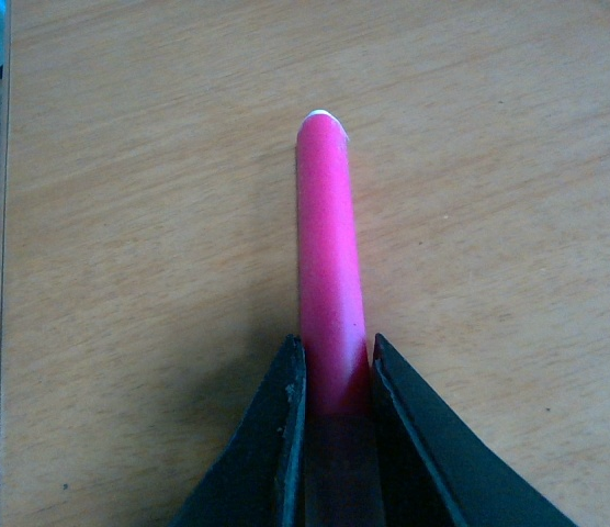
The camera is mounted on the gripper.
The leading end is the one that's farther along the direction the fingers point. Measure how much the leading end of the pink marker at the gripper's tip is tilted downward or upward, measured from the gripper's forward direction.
27 degrees upward
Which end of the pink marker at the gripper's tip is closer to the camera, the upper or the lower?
The lower end
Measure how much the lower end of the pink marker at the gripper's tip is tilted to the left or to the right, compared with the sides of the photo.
3 degrees to the right
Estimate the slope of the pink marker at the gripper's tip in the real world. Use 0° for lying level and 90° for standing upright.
0 degrees
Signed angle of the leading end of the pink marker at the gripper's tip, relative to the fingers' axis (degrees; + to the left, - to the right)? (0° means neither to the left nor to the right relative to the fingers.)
0
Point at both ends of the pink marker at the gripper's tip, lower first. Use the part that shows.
[336, 415] and [319, 109]
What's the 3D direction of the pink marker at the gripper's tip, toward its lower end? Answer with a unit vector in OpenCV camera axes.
x=0.02, y=0.83, z=-0.55
